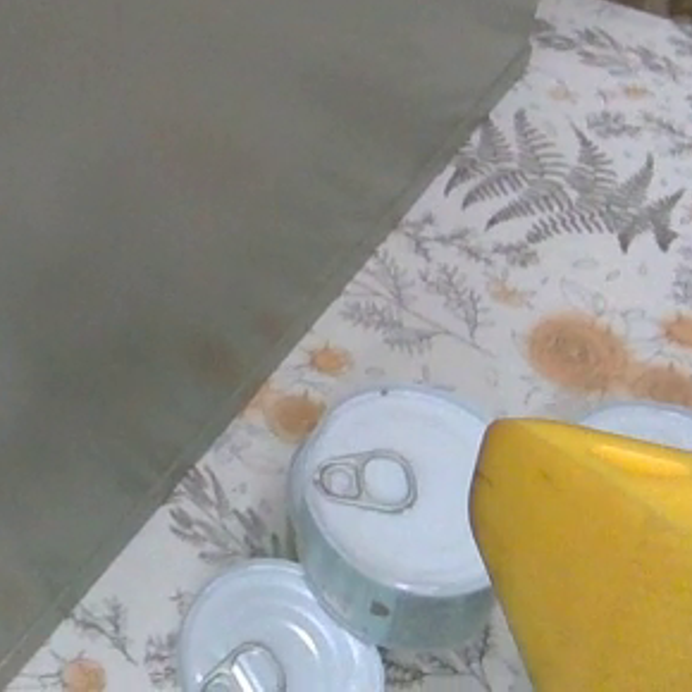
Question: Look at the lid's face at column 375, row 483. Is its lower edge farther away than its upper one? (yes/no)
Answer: no

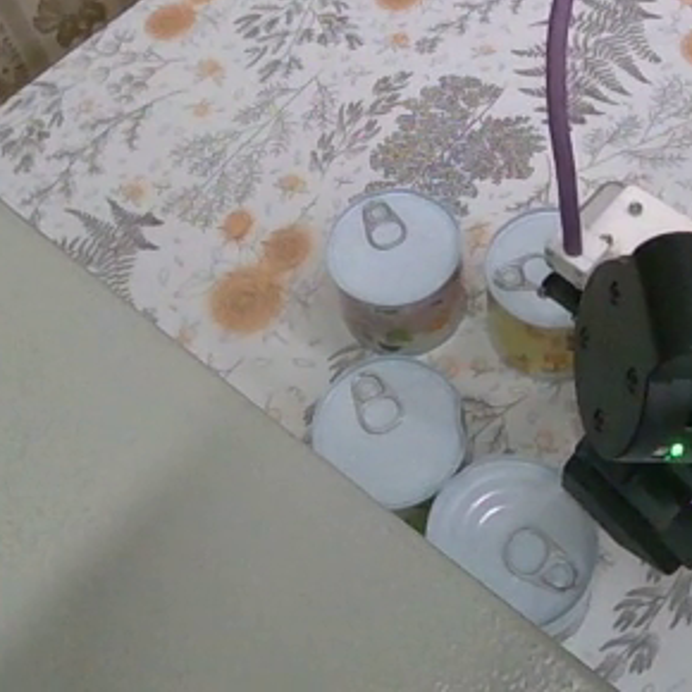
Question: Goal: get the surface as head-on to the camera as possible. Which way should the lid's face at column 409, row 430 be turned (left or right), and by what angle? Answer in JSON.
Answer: {"turn": "right", "degrees": 6}

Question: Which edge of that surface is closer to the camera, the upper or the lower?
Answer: the lower edge

